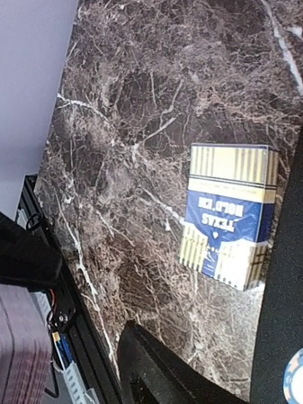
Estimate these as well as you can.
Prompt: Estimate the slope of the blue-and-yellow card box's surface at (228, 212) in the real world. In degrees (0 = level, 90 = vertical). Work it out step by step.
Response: Normal (right, down, forward): x=-0.75, y=-0.01, z=-0.67
Up: x=-0.74, y=-0.01, z=-0.67
Result: 0°.

